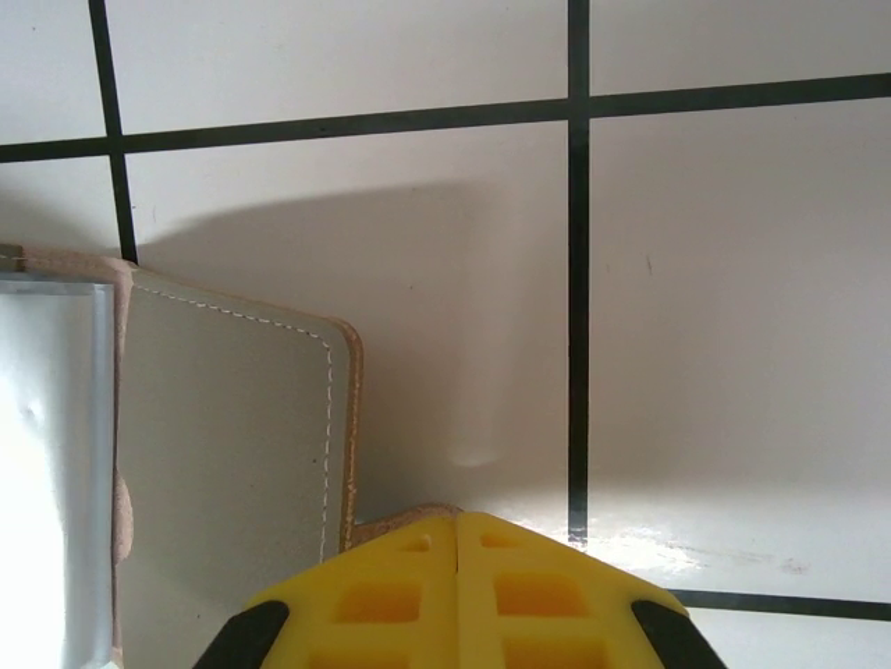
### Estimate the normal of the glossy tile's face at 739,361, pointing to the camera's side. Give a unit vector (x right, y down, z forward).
x=-0.17, y=0.16, z=-0.97

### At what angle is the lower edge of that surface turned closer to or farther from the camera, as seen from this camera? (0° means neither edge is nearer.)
12° farther from the camera

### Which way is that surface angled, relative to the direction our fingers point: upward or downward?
upward

